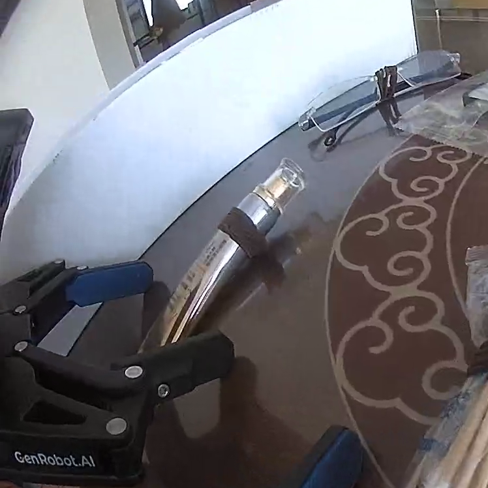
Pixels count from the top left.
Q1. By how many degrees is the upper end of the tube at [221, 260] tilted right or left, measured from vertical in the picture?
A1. 34° right.

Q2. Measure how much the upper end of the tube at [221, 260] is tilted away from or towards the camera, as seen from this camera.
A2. 5° away from the camera.

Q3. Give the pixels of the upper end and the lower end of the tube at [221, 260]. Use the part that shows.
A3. [297, 165] and [160, 364]

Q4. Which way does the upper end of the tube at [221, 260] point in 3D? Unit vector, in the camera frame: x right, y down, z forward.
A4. x=0.61, y=-0.78, z=0.14

